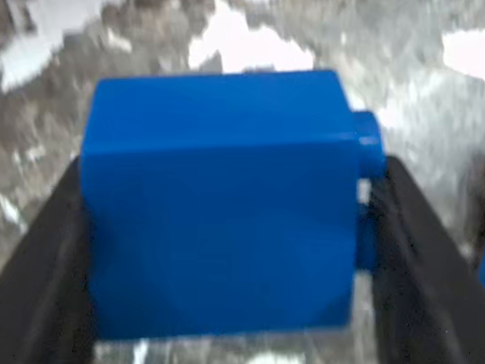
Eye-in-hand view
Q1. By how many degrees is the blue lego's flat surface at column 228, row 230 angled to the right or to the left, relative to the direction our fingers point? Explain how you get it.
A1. Normal (right, down, forward): x=0.05, y=0.67, z=-0.74
Fingers: x=-0.02, y=-0.81, z=0.59
Result: 2 deg to the right

